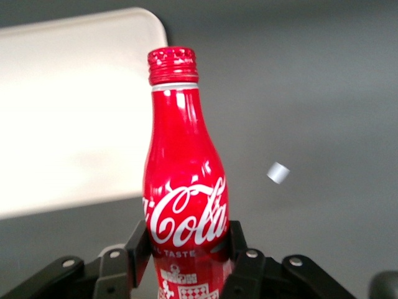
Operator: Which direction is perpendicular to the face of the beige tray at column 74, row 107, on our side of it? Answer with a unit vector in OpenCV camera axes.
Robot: (0.03, 0.23, -0.97)
